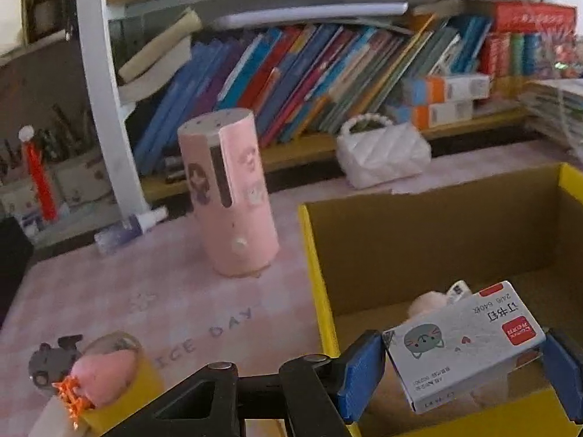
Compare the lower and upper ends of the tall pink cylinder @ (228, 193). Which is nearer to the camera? The upper end.
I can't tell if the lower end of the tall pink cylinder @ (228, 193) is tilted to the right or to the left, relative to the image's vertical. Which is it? Right.
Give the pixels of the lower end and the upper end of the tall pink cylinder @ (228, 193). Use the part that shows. (251, 273) and (211, 112)
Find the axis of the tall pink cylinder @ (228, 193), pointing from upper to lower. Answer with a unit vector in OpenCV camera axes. (0.19, 0.87, 0.45)
